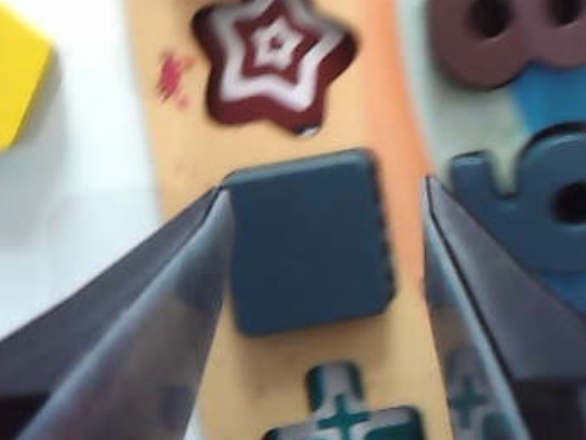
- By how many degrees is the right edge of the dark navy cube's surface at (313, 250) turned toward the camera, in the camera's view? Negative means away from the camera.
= 1
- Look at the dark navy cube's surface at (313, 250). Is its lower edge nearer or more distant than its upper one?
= more distant
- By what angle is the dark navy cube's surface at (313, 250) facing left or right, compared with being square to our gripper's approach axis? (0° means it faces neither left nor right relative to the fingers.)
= 1° right
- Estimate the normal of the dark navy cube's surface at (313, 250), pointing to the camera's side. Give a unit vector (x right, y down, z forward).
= (-0.04, 0.27, -0.96)
